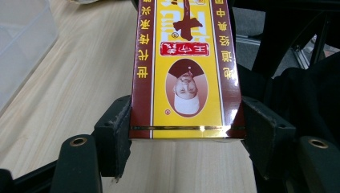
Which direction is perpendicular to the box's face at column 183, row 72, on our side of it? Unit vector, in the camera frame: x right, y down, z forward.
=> x=0.01, y=-0.35, z=-0.94
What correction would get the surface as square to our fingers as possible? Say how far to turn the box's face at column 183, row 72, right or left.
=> Turn it left by 1 degree.
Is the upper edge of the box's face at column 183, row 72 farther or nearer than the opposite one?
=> Farther.
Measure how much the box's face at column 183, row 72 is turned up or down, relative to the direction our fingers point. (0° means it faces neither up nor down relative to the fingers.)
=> Up by 38 degrees.
